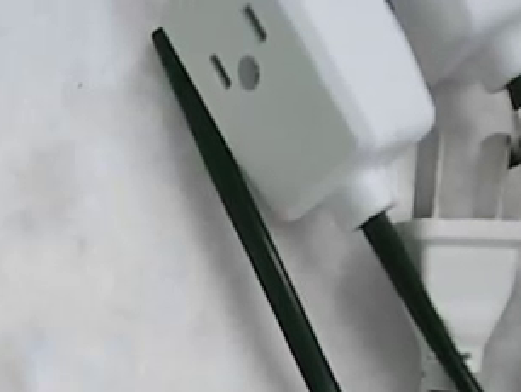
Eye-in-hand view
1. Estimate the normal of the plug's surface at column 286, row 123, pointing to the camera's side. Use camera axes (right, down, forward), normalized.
x=-0.62, y=0.30, z=-0.73
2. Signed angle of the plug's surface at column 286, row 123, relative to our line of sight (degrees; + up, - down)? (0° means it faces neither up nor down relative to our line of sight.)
-18
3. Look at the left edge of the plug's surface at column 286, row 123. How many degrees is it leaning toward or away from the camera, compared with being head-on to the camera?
away by 38 degrees
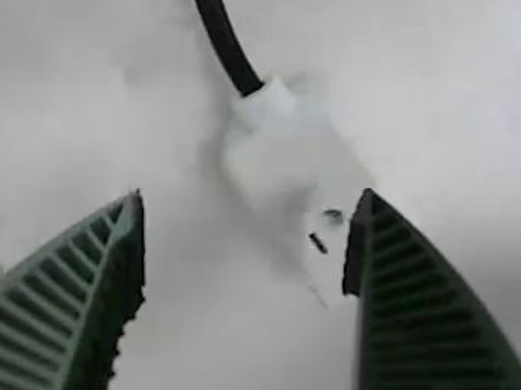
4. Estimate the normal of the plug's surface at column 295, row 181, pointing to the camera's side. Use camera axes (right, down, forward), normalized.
x=0.03, y=0.68, z=-0.73
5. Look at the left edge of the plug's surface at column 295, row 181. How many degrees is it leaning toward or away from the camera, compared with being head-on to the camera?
toward by 6 degrees
